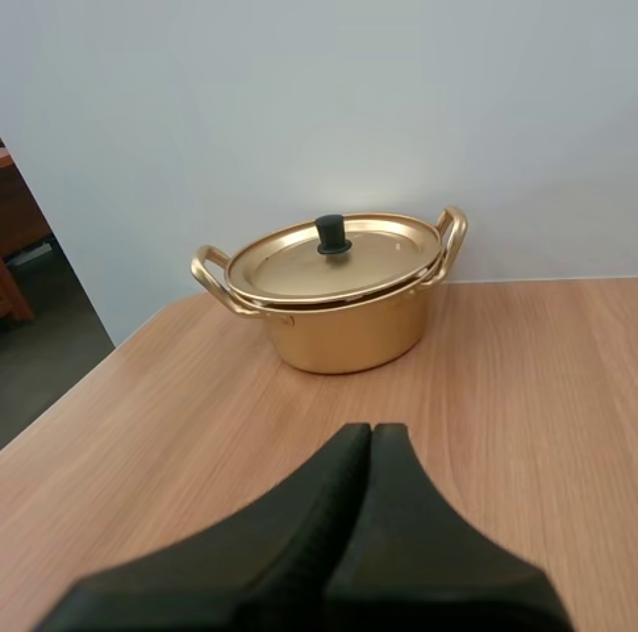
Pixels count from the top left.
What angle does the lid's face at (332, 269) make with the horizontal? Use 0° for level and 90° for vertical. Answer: 1 degree.
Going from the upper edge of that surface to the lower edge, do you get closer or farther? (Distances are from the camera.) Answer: Closer.
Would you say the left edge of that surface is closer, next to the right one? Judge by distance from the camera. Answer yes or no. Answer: No.
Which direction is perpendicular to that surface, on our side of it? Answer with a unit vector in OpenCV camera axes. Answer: x=-0.19, y=-0.86, z=-0.47
